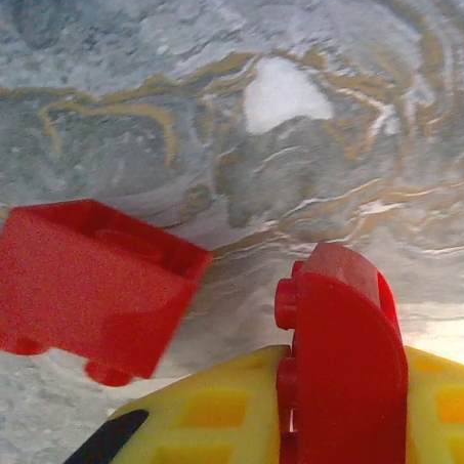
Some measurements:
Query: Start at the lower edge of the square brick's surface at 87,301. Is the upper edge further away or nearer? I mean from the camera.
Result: Nearer
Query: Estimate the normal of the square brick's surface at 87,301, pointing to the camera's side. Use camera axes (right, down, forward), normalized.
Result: [-0.03, 0.15, -0.99]
